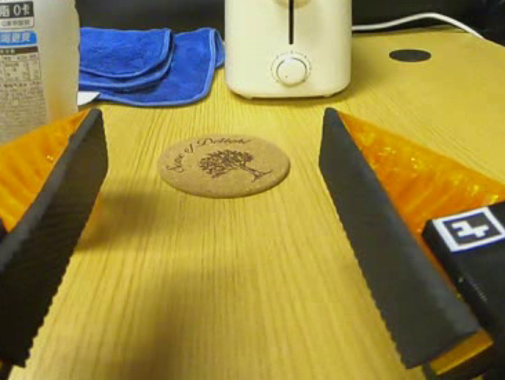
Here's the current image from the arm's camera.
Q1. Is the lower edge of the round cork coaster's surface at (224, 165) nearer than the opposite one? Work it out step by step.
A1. Normal (right, down, forward): (0.01, -0.76, -0.64)
Result: Yep.

